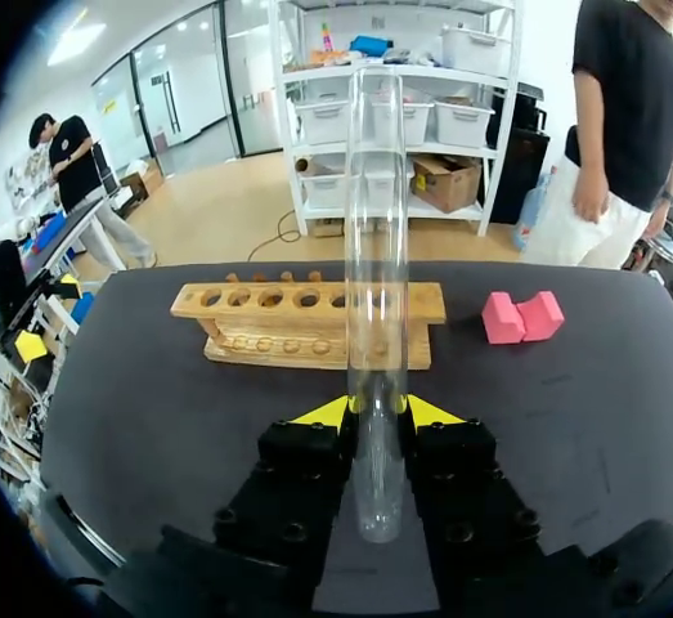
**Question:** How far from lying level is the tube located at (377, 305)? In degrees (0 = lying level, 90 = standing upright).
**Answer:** 39 deg

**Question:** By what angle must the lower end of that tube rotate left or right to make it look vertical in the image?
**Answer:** Turn it left by 1 deg

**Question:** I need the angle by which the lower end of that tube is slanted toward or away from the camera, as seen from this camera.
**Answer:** Away by 1 deg

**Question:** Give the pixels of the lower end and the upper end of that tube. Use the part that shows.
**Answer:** (383, 542) and (375, 67)

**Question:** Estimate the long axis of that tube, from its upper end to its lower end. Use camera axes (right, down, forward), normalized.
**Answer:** (0.02, 1.00, 0.01)

